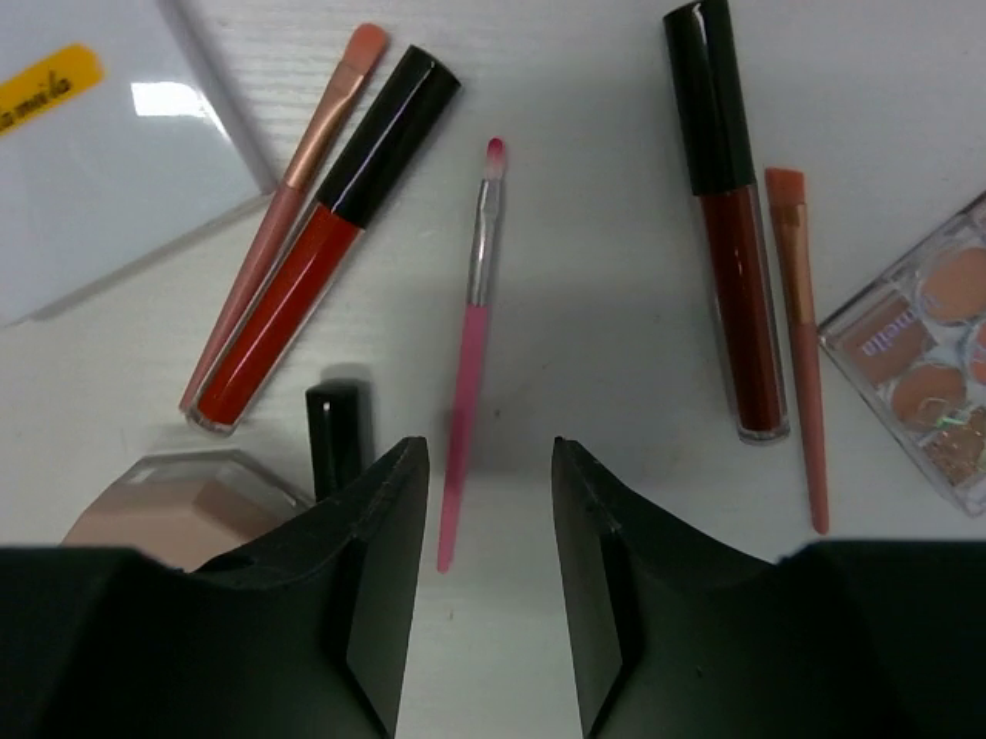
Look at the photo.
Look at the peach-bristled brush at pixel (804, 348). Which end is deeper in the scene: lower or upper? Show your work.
Ends: upper (782, 165); lower (824, 533)
Axis, lower to upper (right, down, forward): x=-0.28, y=-0.90, z=-0.34
Result: Lower.
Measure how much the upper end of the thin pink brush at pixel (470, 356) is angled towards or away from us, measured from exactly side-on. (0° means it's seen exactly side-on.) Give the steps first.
Ends: upper (497, 139); lower (443, 572)
Axis, lower to upper (right, down, forward): x=0.13, y=-0.93, z=-0.35
Result: Towards by 22°.
